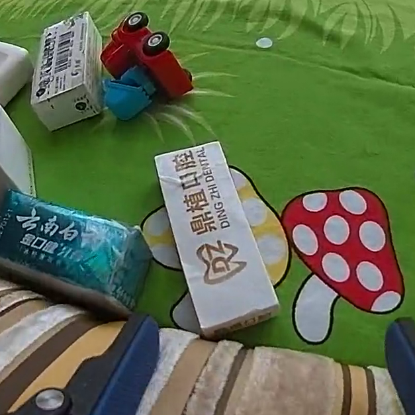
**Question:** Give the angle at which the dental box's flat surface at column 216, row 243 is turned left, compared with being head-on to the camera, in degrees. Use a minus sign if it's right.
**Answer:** 7

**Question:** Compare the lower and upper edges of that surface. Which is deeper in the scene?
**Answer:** The upper edge

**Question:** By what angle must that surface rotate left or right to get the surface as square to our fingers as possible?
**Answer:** Turn it 1° left

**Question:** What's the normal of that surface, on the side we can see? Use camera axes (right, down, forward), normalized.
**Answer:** [-0.13, -0.46, -0.88]

